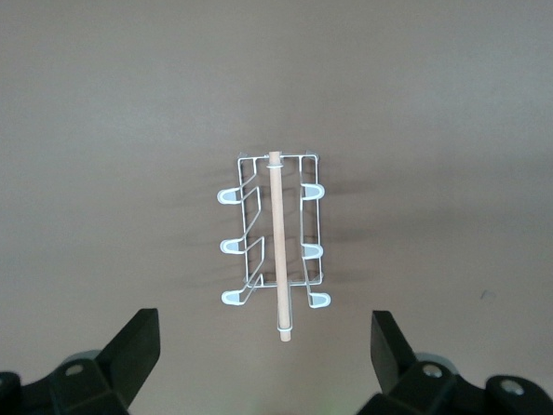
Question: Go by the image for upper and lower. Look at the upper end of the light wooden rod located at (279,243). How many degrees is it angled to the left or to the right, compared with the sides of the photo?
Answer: 4 degrees left

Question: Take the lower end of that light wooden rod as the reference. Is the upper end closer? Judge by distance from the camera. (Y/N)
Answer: Y

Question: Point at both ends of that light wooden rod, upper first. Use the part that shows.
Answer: (273,151) and (285,341)

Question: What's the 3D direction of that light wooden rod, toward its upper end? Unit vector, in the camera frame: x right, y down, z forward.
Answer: [-0.06, -0.98, -0.21]

